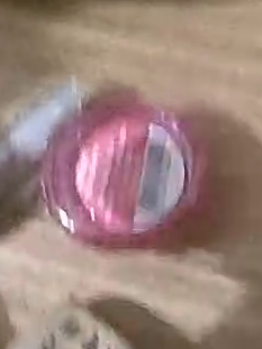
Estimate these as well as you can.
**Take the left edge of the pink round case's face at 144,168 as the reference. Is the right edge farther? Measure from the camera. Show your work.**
Normal (right, down, forward): x=-0.16, y=-0.38, z=-0.91
Result: no

